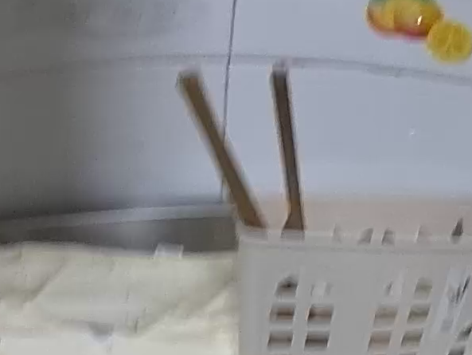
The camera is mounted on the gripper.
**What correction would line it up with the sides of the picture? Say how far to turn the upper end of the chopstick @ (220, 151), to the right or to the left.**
turn it 25 degrees to the right

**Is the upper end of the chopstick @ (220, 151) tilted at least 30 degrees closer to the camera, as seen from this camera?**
yes

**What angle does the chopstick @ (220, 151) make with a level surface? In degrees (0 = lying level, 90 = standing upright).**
58 degrees

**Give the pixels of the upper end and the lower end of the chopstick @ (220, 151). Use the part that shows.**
(184, 71) and (257, 231)

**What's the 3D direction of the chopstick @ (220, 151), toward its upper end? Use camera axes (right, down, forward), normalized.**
(-0.32, -0.69, -0.65)

